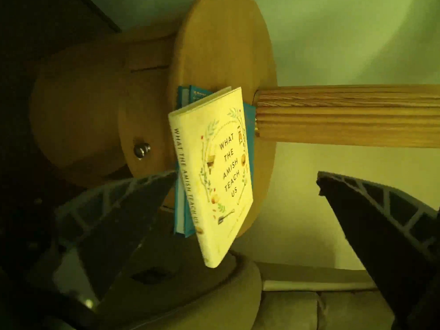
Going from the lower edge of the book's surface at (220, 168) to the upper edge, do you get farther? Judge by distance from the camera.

nope

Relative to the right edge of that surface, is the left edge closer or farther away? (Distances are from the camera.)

closer

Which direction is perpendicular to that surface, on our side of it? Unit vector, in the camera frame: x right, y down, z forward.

[0.87, 0.11, -0.49]

